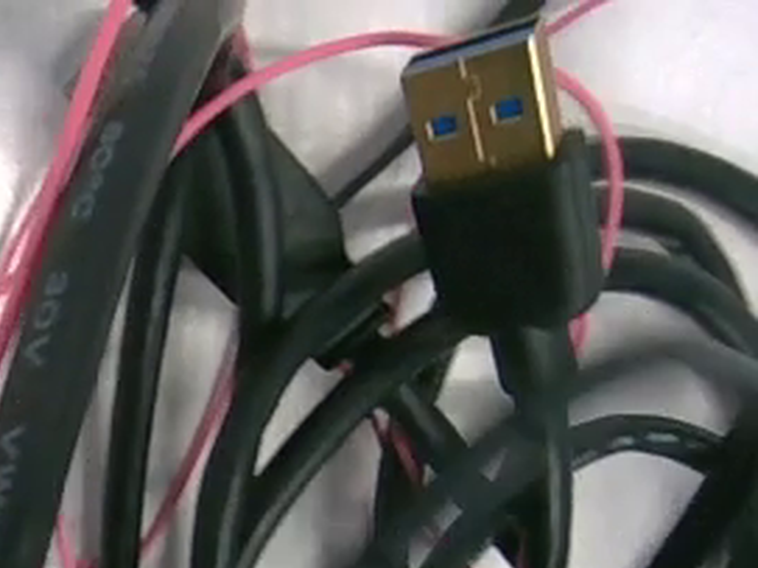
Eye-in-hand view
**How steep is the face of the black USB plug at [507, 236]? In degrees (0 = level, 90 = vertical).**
54 degrees.

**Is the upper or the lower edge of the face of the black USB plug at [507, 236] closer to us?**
The upper edge.

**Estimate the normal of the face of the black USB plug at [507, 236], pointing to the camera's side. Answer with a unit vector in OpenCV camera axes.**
x=-0.19, y=0.41, z=-0.89

